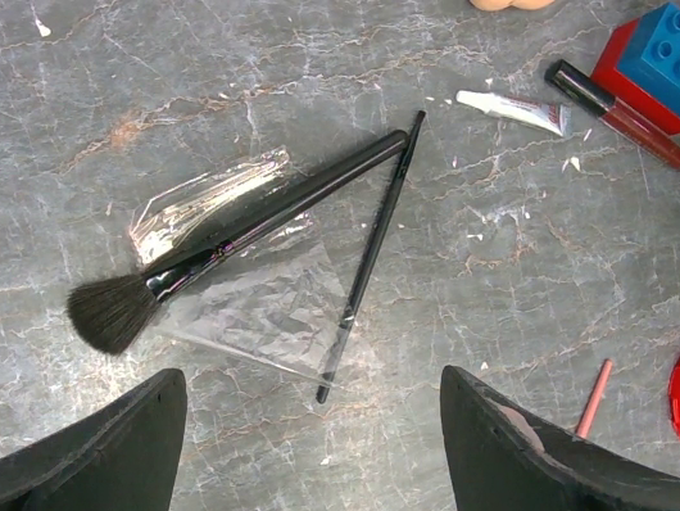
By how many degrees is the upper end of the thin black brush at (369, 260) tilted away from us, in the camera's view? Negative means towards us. 2
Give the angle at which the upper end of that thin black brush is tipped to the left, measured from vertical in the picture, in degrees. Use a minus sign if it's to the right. -20
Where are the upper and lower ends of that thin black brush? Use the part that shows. (422, 111) and (318, 402)
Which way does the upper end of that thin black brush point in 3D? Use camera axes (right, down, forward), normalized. [0.33, -0.94, 0.02]
